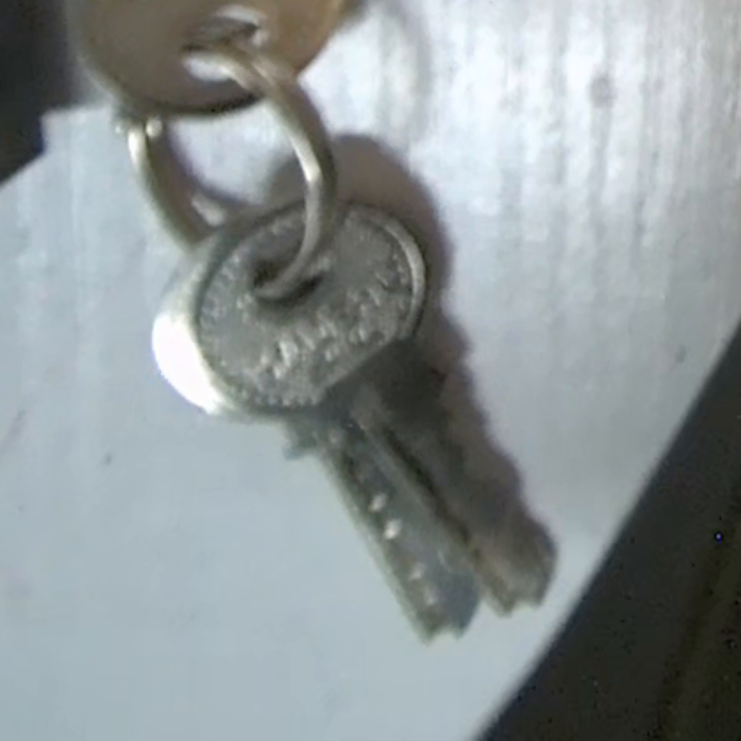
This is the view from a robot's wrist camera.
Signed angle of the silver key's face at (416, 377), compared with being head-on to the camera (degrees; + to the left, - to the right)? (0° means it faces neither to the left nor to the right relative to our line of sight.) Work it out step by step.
Normal (right, down, forward): x=-0.23, y=0.58, z=-0.78
Result: 14

